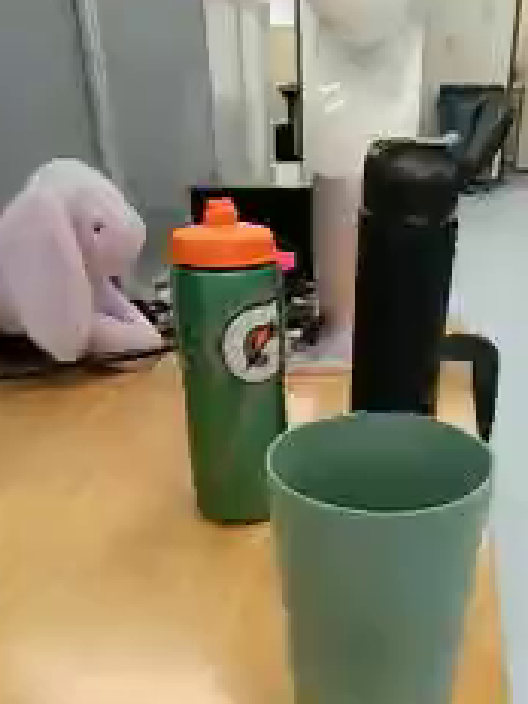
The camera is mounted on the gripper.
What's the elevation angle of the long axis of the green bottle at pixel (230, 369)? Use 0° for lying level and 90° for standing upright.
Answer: 88 degrees
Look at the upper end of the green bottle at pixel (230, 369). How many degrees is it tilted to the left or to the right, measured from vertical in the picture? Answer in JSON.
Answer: {"direction": "left", "degrees": 3}
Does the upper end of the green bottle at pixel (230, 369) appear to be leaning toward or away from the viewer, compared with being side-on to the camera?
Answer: Toward
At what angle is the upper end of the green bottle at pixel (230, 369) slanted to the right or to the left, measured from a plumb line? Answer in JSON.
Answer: {"direction": "right", "degrees": 2}
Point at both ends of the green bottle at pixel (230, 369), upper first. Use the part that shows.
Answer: (222, 198) and (237, 520)
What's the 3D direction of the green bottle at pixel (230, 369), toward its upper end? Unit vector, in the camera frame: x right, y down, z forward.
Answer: (0.00, -0.95, -0.31)
